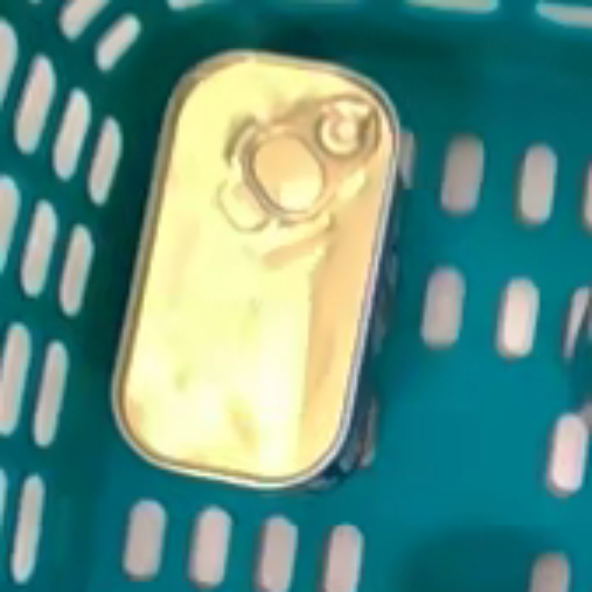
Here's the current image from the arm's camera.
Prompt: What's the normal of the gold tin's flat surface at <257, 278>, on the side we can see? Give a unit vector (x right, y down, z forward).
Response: x=-0.15, y=-0.26, z=-0.96

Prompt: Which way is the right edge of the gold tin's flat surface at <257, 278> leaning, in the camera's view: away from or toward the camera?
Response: Toward the camera.

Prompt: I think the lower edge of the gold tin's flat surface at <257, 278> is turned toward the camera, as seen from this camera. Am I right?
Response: Yes.

